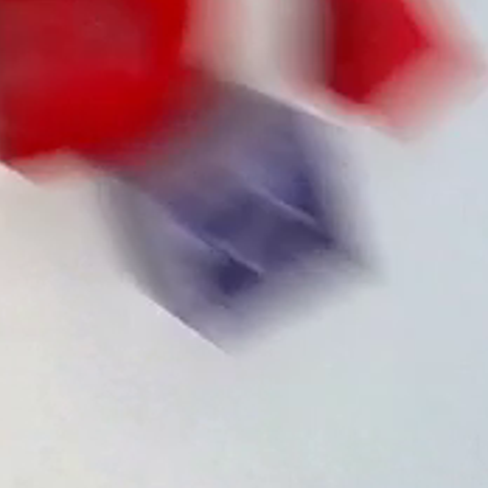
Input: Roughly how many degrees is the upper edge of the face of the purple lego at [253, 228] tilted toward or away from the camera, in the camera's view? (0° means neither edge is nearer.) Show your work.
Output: Normal (right, down, forward): [0.53, 0.35, -0.77]
Result: 24 degrees toward
